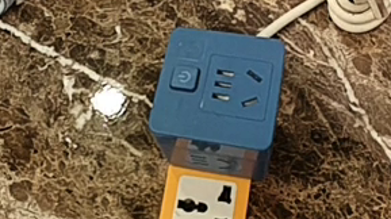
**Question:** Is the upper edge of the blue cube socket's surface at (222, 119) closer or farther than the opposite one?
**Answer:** Farther.

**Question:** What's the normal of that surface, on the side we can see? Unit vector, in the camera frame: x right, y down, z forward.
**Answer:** [-0.10, -0.38, -0.92]

